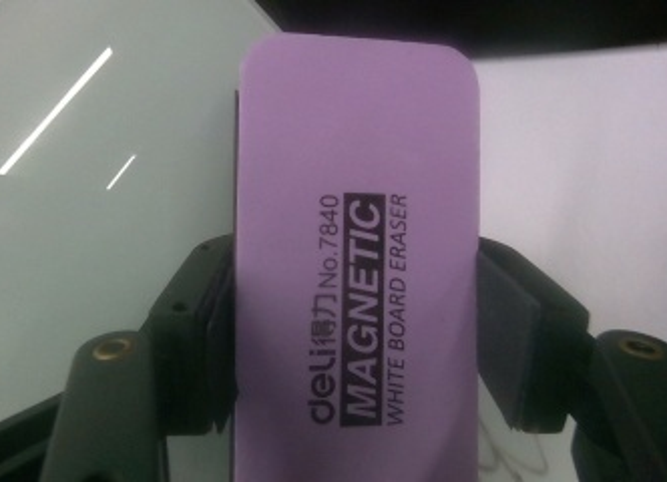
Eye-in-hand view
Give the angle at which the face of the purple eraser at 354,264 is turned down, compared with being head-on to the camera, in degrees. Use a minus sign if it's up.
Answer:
-2
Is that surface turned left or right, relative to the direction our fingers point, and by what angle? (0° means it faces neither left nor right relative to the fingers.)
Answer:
3° right
